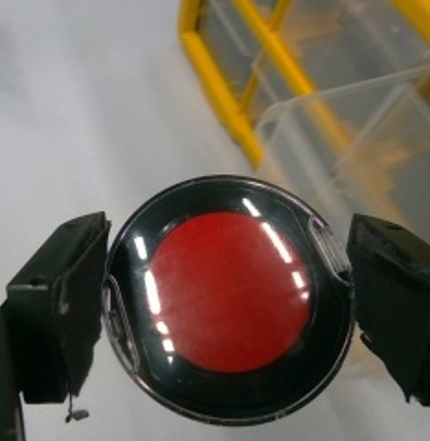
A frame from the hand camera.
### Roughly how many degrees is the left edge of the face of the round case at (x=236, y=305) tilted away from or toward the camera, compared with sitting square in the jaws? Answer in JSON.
{"direction": "away", "degrees": 2}

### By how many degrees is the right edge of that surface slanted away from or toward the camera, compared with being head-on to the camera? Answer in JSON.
{"direction": "away", "degrees": 6}

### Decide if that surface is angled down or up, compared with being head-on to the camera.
up

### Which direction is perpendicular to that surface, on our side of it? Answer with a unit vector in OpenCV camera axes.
(0.04, -0.42, -0.91)

